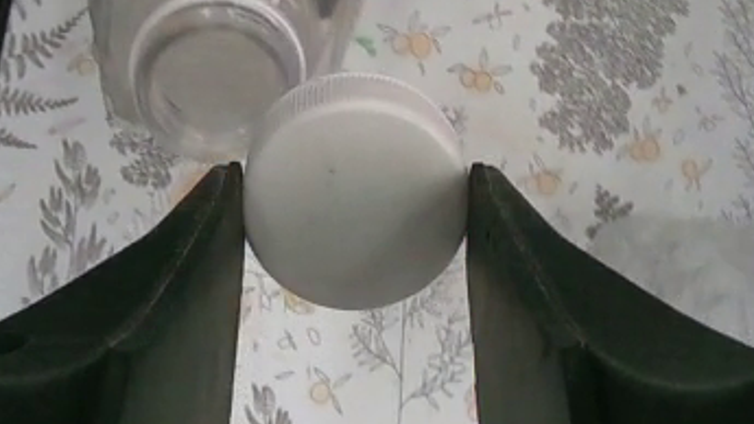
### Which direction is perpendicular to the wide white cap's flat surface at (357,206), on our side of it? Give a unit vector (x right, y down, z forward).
x=0.04, y=0.46, z=-0.89

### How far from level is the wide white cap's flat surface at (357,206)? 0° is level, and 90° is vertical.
29°

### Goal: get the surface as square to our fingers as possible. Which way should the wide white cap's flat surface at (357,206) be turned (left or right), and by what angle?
turn it left by 2°

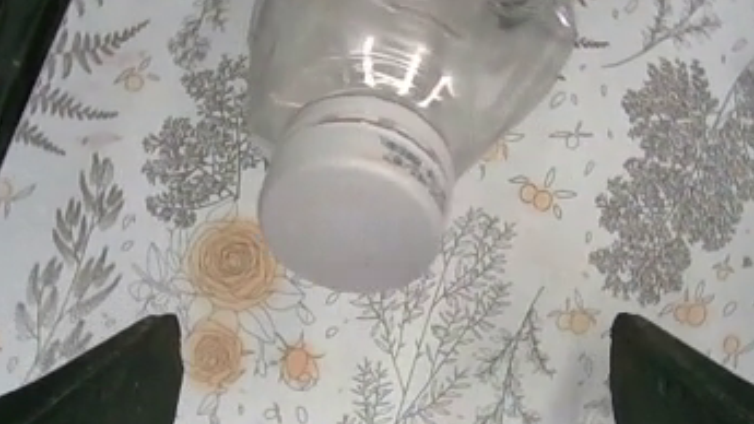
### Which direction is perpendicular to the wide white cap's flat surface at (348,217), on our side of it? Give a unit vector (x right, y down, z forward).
x=-0.17, y=0.62, z=-0.76

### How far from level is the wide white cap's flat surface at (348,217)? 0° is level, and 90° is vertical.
43°

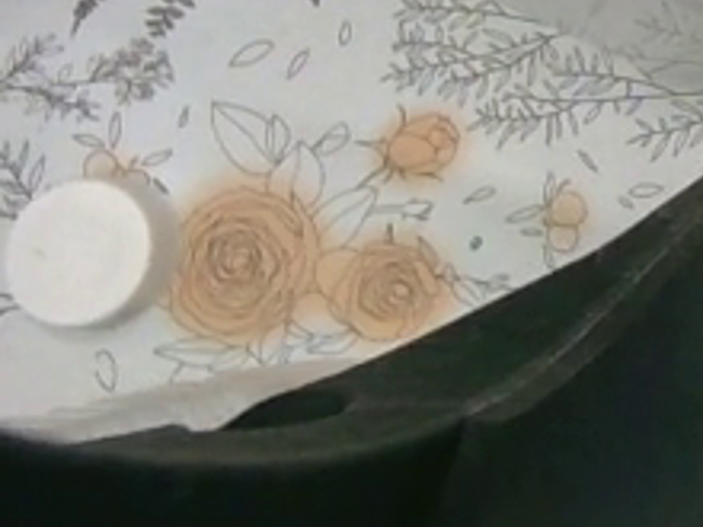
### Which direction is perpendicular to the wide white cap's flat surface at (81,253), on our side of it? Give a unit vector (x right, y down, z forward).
x=-0.45, y=0.01, z=-0.90

